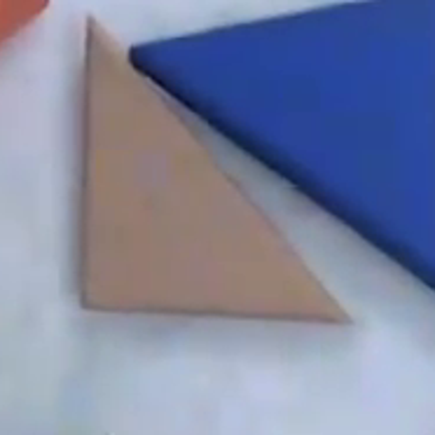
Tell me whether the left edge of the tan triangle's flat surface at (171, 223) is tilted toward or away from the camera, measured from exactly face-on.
Away from the camera.
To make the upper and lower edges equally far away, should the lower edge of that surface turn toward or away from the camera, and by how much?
Turn it away from the camera by 5°.
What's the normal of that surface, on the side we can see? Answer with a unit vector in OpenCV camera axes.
(-0.13, -0.09, -0.99)
